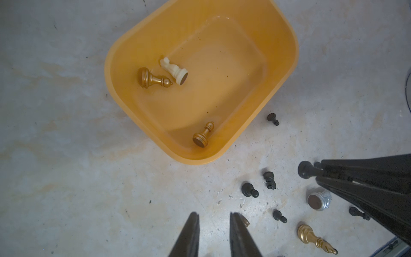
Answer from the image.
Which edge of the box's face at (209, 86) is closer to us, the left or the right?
left
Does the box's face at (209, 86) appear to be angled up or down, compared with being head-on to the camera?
up
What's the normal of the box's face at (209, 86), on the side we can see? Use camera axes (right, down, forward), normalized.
x=0.22, y=-0.11, z=-0.97
